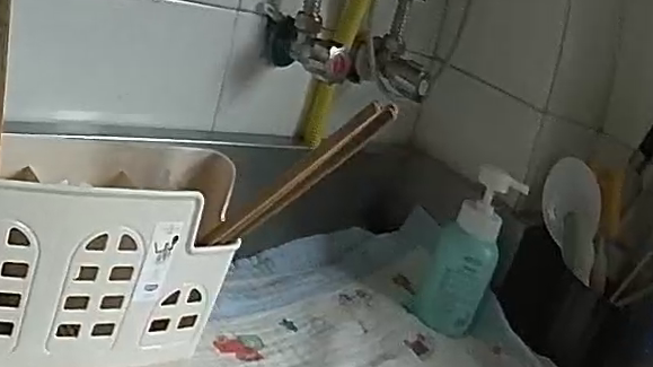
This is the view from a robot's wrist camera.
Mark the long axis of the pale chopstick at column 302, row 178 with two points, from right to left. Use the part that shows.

column 394, row 103 and column 205, row 250

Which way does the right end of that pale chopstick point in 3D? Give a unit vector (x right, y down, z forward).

[0.78, -0.55, -0.28]

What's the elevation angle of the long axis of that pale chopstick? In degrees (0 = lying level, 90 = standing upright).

57°

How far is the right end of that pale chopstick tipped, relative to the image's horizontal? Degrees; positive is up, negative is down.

38

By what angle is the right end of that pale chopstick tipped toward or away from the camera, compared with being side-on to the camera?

18° toward

